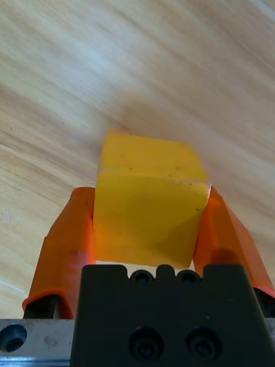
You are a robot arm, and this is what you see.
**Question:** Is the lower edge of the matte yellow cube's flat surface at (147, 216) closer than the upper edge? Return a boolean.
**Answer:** false

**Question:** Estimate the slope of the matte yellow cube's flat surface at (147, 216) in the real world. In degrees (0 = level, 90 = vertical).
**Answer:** 2°

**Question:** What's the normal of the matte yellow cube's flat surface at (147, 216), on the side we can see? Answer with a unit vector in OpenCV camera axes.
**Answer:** (0.00, 0.46, -0.89)

